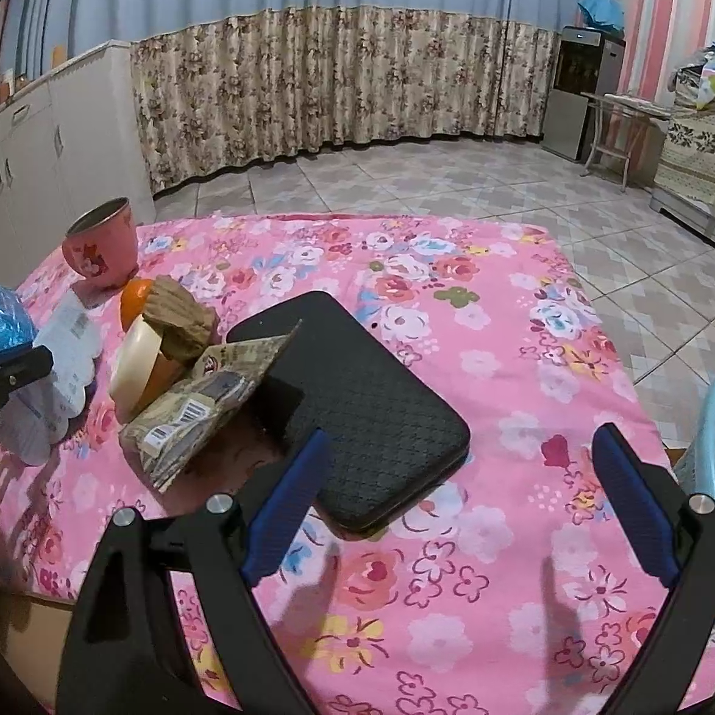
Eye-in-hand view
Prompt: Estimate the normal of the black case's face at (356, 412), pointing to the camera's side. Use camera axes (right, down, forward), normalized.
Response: [-0.11, -0.68, -0.73]

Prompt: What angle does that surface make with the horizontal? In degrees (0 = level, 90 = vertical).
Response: 1°.

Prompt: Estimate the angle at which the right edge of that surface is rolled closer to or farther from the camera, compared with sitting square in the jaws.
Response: 4° farther from the camera.

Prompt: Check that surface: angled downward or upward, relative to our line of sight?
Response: Upward.

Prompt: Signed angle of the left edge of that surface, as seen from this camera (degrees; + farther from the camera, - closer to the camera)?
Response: 9

